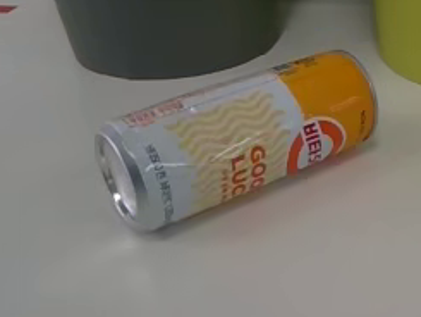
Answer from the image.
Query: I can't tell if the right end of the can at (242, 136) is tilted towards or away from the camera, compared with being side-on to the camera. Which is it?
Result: away
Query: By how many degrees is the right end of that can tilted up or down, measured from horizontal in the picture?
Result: up by 21°
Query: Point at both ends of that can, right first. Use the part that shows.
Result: (372, 87) and (107, 188)
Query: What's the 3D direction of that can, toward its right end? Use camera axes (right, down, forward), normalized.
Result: (0.87, -0.35, 0.36)
